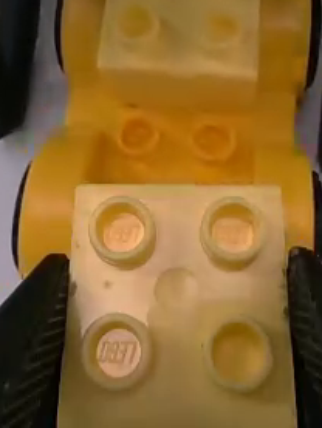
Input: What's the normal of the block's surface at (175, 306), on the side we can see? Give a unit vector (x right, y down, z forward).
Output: [-0.07, -0.25, -0.97]
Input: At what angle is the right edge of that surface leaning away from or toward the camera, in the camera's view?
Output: toward by 3°
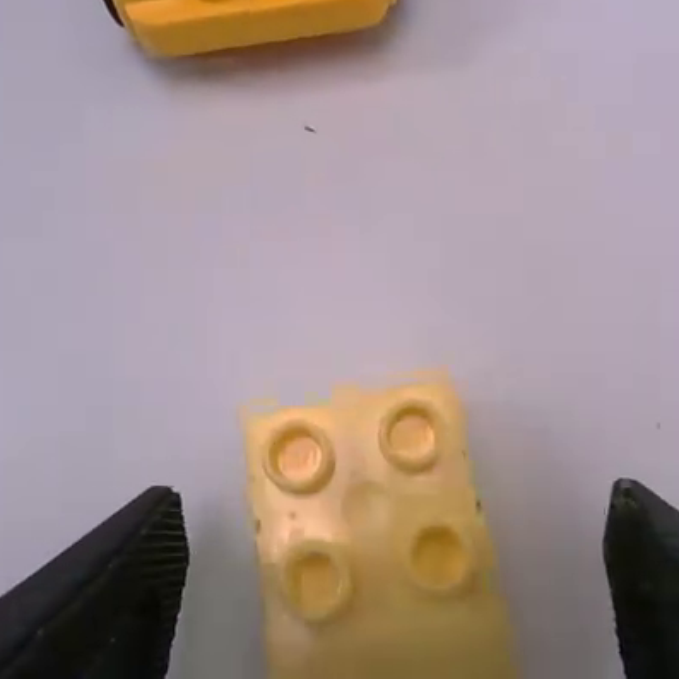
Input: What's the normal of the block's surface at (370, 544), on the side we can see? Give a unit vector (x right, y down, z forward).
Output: [-0.05, -0.16, -0.99]
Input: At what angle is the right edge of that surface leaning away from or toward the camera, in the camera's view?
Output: 0°
